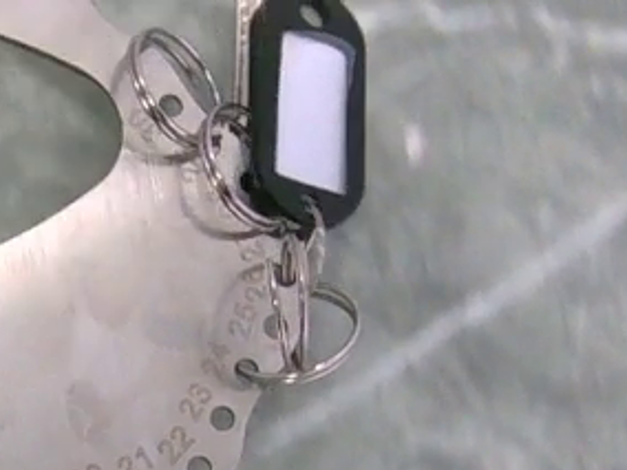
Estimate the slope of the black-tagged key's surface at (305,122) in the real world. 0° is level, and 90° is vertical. 10°
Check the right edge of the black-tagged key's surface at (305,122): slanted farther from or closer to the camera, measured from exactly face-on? farther
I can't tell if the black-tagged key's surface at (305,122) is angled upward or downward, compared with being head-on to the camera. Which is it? up
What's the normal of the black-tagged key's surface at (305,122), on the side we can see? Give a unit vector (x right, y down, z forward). [0.59, -0.30, -0.75]
